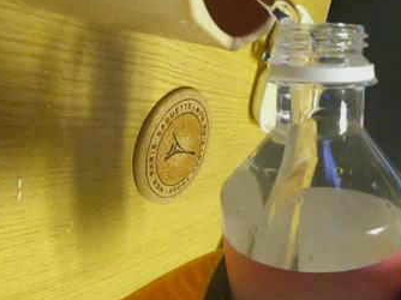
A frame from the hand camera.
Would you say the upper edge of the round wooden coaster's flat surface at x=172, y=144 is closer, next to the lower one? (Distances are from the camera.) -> yep
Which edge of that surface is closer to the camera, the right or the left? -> left
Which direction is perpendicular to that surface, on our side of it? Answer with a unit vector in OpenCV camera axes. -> [0.84, 0.20, -0.51]
